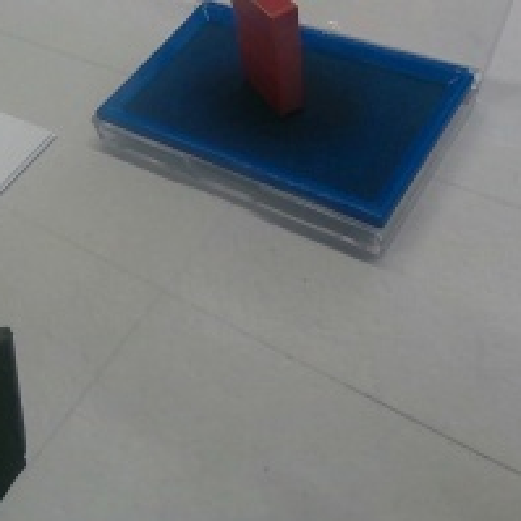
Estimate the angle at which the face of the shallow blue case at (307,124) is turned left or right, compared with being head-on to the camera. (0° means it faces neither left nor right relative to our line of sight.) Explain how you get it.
Normal (right, down, forward): (-0.11, -0.57, -0.81)
Result: left by 4°
